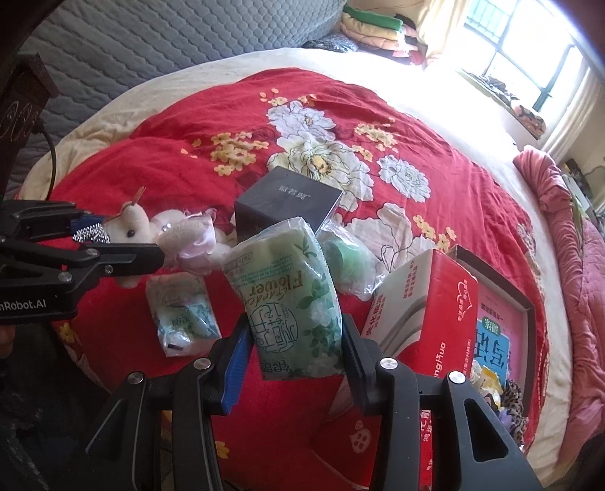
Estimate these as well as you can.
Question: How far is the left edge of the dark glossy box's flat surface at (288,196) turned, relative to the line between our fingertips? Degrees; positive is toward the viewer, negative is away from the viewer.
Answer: 7

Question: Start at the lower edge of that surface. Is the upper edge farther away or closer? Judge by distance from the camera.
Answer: farther away

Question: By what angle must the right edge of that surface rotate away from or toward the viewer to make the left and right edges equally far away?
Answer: turn it 9° toward the viewer

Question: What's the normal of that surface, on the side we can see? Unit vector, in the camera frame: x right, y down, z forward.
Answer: (0.14, -0.63, -0.77)

